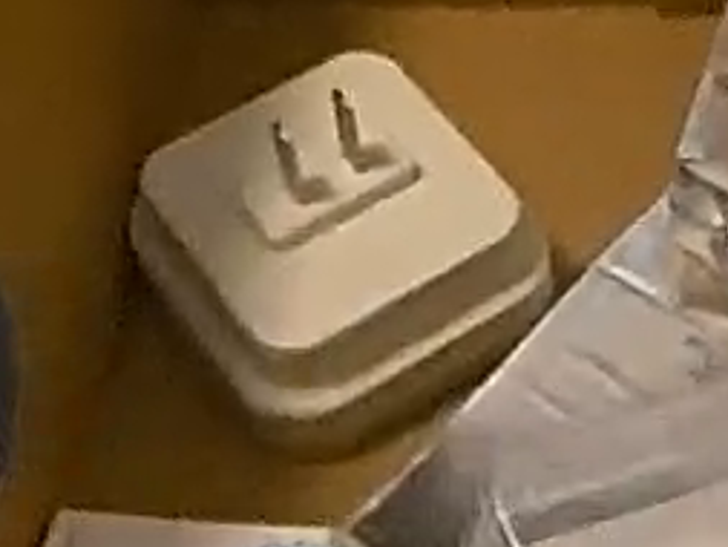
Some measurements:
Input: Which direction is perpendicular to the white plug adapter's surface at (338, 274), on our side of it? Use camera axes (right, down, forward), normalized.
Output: (-0.10, -0.57, -0.82)
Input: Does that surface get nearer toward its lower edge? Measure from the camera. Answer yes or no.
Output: yes
